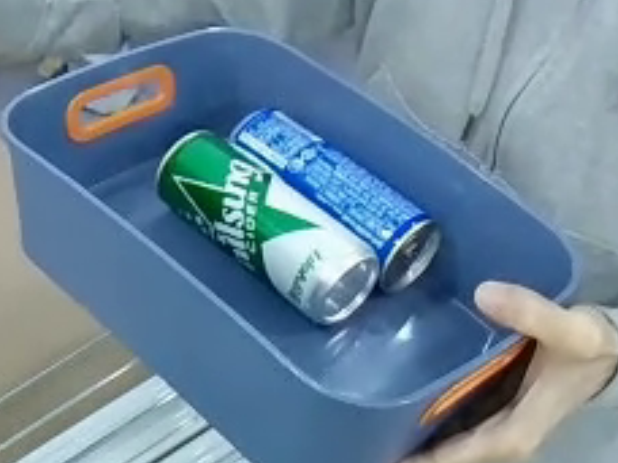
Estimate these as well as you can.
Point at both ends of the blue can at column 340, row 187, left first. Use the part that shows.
column 244, row 117 and column 434, row 260
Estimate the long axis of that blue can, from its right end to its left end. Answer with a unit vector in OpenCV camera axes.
[-0.71, -0.57, 0.41]
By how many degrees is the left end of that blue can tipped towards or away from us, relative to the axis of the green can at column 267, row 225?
3 deg towards
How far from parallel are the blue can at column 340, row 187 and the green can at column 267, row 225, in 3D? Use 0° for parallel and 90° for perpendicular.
3 deg
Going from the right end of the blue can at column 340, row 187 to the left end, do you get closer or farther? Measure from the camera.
farther
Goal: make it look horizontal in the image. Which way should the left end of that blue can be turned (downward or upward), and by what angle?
turn it 37 deg down
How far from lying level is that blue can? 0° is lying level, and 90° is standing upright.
4 deg
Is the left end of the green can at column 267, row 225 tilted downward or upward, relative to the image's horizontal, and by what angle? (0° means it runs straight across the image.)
37 deg up
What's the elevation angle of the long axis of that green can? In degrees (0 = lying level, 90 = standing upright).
0 deg
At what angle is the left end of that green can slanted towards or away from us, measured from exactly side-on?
29 deg away
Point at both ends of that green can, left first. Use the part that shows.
column 167, row 153 and column 366, row 300
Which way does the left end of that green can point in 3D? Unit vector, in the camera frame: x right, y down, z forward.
[-0.71, -0.54, 0.45]
